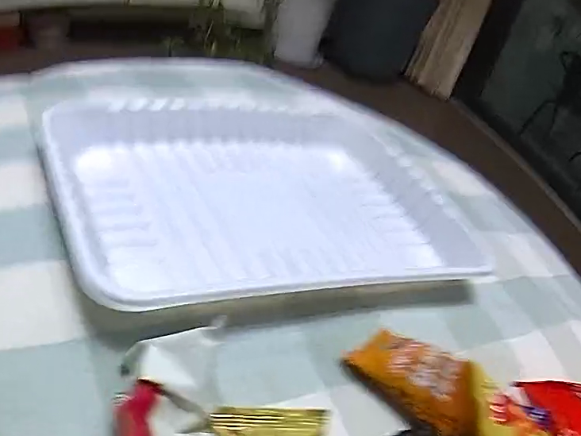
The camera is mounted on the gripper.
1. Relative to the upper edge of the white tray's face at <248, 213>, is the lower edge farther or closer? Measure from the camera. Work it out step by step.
Normal (right, down, forward): (0.31, -0.78, -0.55)
Result: closer
